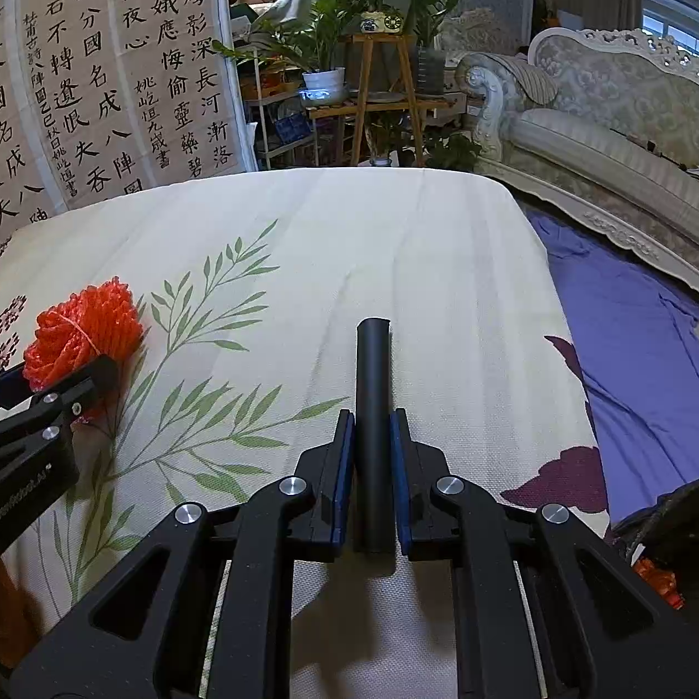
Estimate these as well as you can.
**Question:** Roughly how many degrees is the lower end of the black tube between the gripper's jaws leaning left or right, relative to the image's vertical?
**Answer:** right by 2 deg

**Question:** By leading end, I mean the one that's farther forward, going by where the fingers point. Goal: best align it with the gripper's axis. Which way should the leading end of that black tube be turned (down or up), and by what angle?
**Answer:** turn it down by 38 deg

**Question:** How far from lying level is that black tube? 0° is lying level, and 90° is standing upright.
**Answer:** 2 deg

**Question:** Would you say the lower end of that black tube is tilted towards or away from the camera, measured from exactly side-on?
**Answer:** towards

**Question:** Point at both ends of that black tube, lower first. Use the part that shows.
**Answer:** 377,553 and 370,318

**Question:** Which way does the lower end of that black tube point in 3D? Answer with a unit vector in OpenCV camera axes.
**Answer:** (-0.02, 0.82, -0.58)

